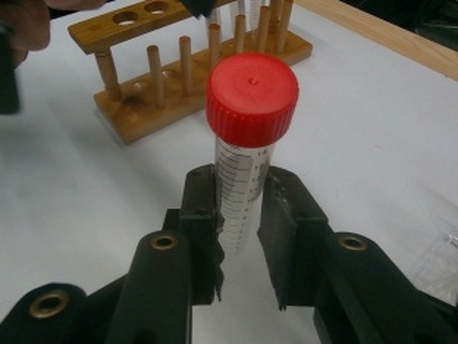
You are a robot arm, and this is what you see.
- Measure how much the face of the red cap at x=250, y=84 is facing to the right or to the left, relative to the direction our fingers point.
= Left by 2 deg
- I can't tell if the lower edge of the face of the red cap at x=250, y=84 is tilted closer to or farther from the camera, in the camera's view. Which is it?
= Closer
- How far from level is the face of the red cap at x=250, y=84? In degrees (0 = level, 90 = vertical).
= 11 deg
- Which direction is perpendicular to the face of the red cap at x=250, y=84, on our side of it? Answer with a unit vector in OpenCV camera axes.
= [0.04, -0.47, -0.88]
